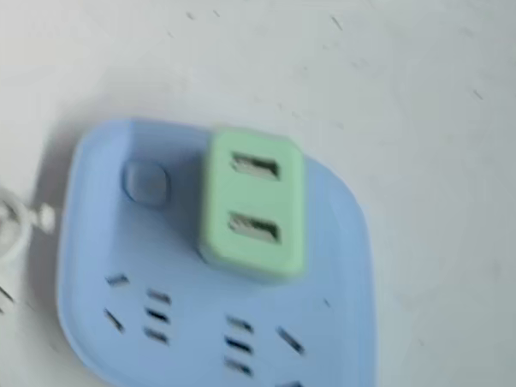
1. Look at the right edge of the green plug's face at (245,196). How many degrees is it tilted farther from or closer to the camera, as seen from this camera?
Farther by 7 degrees
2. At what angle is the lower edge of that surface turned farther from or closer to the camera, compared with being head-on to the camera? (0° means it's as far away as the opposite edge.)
Closer by 7 degrees
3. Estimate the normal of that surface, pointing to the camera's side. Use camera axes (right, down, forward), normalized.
[0.13, -0.12, -0.98]
